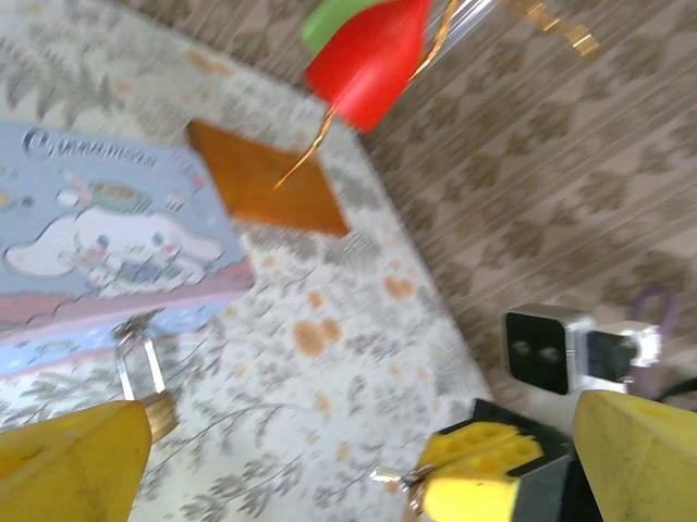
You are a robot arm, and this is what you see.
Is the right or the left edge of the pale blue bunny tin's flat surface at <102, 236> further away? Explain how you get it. Normal (right, down, forward): x=0.70, y=-0.50, z=-0.51
Result: the right edge
